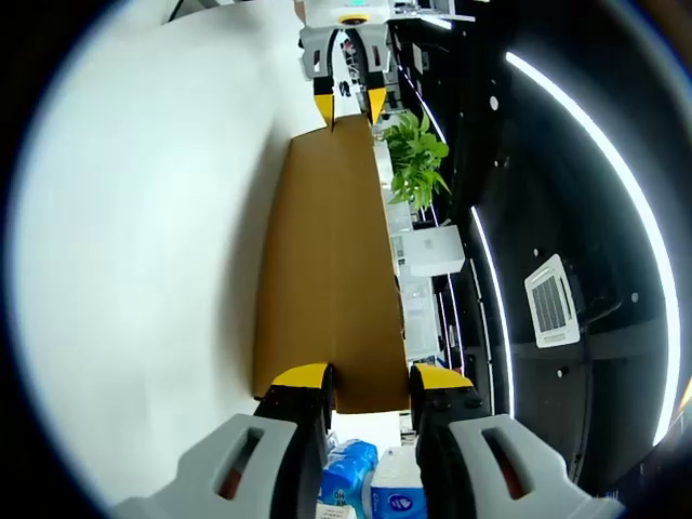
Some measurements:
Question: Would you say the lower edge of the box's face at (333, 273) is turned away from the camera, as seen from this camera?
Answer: no

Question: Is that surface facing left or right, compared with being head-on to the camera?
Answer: left

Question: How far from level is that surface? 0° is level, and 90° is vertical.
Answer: 86°

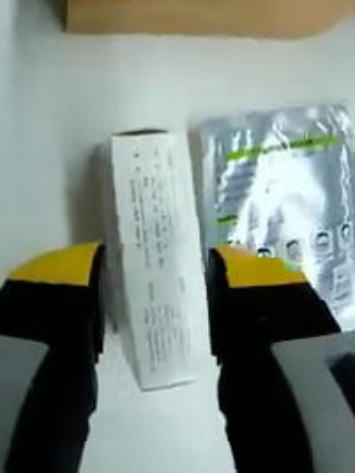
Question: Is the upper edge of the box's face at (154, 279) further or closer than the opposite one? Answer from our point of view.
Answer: closer

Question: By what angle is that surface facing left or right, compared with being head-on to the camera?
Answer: 13° right

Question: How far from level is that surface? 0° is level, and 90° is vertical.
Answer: 1°

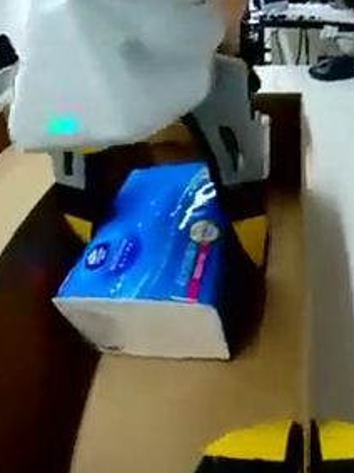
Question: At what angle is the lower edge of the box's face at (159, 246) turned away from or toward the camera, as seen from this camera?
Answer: 48° toward

